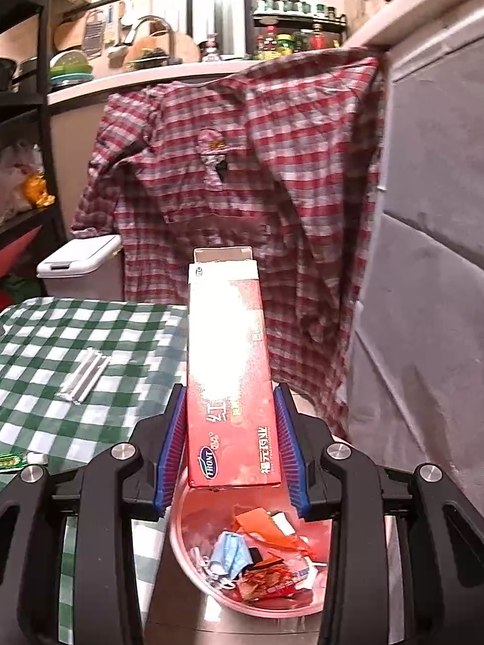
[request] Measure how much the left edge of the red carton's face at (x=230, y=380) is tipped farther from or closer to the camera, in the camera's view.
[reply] farther by 2°
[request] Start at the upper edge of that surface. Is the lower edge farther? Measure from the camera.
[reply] no
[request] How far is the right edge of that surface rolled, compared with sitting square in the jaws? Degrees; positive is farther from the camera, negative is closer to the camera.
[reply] -2
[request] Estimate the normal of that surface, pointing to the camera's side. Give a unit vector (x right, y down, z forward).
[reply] x=0.00, y=-0.53, z=-0.85
